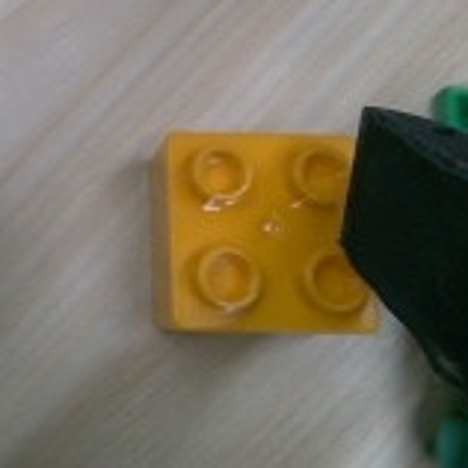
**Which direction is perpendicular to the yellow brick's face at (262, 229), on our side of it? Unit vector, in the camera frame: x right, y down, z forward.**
x=0.23, y=-0.08, z=-0.97

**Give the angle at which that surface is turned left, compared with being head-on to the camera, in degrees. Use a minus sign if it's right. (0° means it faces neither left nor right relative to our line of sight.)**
-16

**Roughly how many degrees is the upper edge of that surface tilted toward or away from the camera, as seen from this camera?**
away from the camera by 5 degrees

